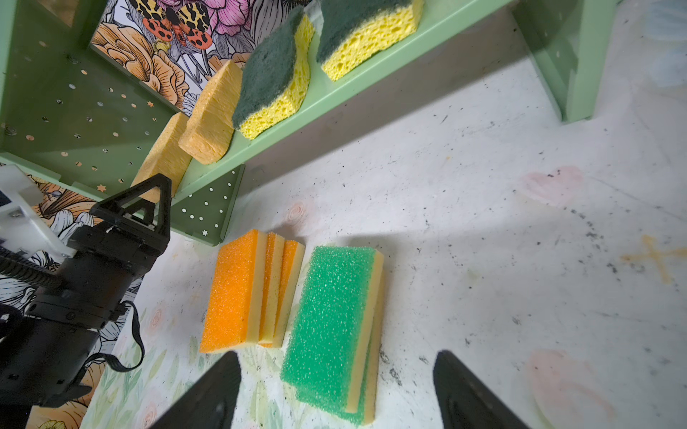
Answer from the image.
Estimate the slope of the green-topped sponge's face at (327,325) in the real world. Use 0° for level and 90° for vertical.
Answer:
1 degree
